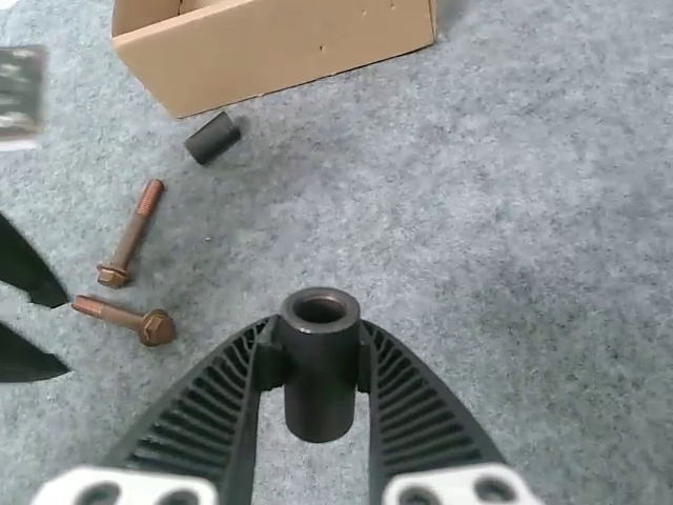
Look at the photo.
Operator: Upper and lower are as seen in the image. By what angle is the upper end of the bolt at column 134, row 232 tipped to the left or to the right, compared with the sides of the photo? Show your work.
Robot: Ends: upper column 159, row 180; lower column 108, row 286
Result: To the right by 26°.
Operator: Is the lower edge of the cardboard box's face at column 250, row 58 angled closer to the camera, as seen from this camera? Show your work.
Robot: Normal (right, down, forward): x=0.08, y=0.91, z=-0.41
Result: No.
